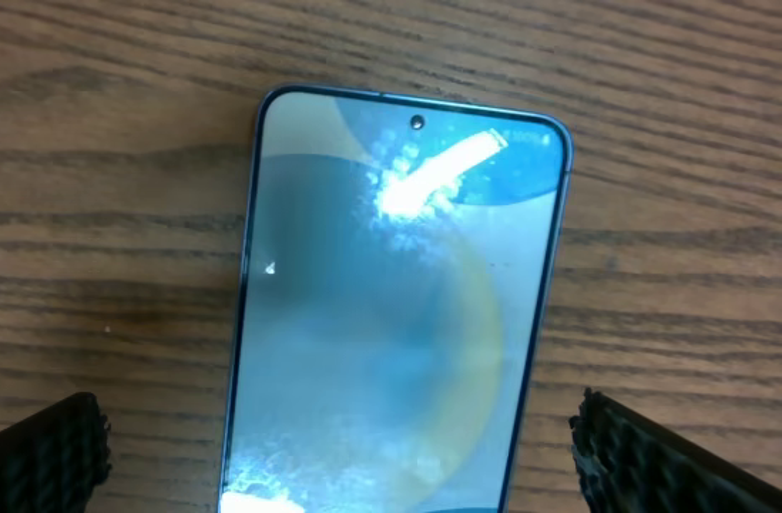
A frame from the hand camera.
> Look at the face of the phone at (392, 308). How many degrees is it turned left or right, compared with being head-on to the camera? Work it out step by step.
Normal (right, down, forward): (0.15, 0.12, -0.98)
Result: Right by 9°
